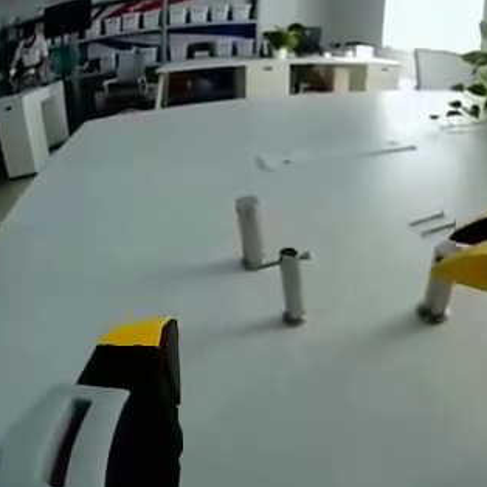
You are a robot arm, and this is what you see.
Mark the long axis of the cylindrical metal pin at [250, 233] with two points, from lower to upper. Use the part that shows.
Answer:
[254, 270] and [246, 196]
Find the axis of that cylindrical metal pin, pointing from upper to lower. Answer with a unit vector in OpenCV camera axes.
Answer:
x=0.10, y=0.83, z=0.56
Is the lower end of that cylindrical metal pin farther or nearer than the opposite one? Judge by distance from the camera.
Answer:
farther
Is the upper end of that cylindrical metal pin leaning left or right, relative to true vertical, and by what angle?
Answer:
right by 1 deg
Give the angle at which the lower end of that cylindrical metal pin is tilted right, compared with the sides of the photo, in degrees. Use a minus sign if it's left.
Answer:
6
